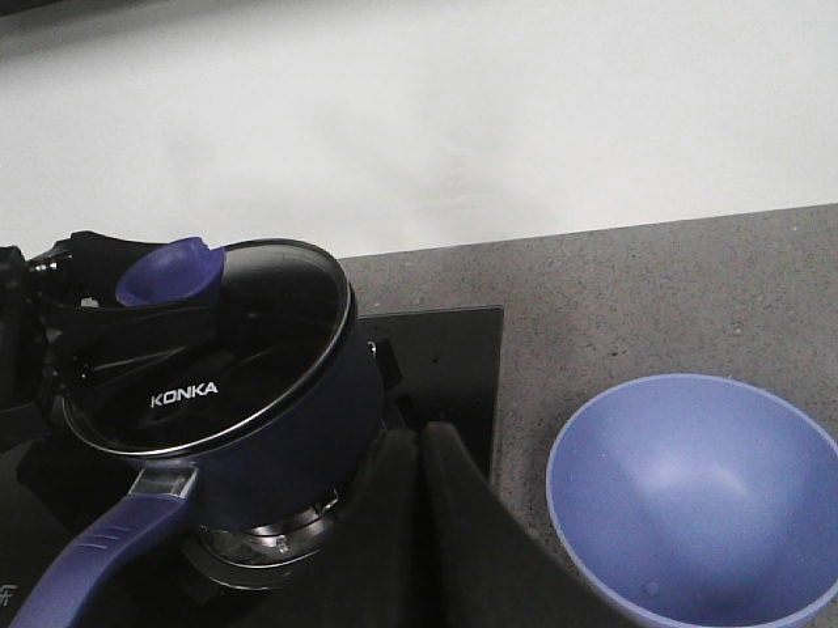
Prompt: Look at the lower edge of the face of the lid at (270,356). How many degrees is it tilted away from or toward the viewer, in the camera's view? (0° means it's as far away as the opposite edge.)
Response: 48° toward.

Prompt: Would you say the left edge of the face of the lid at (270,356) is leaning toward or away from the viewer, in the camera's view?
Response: Away.

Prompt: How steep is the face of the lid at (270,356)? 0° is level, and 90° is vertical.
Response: 4°.

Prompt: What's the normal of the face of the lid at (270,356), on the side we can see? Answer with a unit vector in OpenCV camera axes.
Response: (-0.18, -0.74, -0.65)

